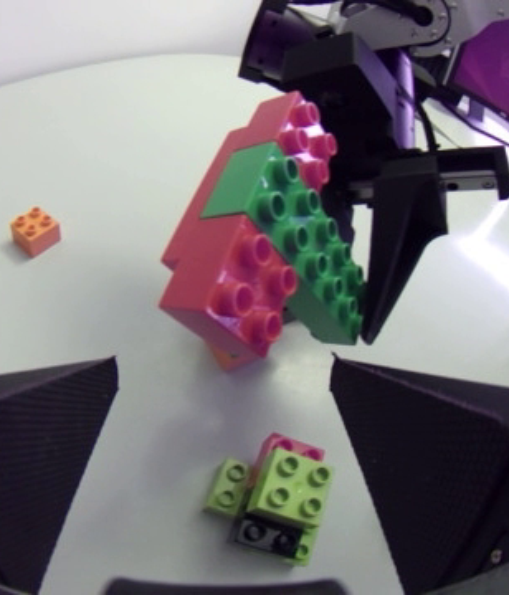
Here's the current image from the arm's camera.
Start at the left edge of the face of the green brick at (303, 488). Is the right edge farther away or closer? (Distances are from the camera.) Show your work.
Normal (right, down, forward): x=0.28, y=-0.61, z=-0.74
Result: farther away

